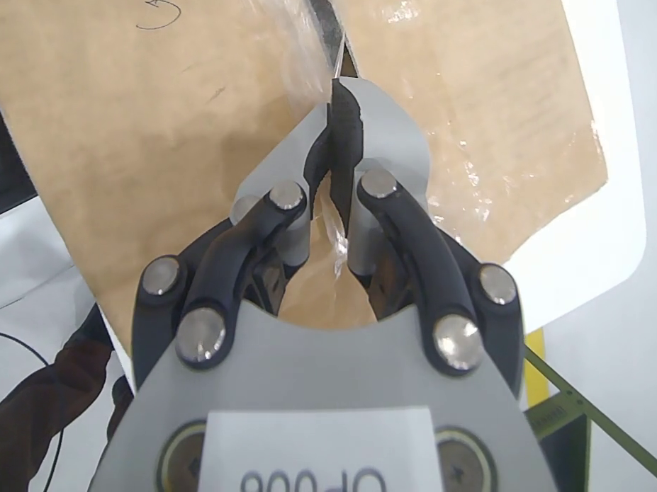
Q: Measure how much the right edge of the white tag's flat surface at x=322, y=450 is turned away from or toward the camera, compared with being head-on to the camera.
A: 1 degree toward.
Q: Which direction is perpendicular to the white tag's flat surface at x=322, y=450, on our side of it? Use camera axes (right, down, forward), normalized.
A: x=-0.01, y=-0.51, z=-0.86
